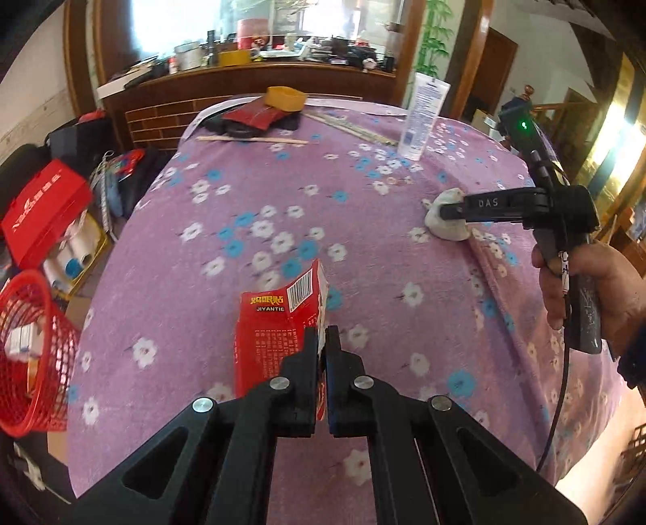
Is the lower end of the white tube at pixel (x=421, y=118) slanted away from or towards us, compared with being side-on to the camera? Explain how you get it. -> Ends: lower (x=407, y=159); upper (x=433, y=77)
Axis, upper to lower (right, down, forward): [-0.14, 0.68, 0.72]
Result: away
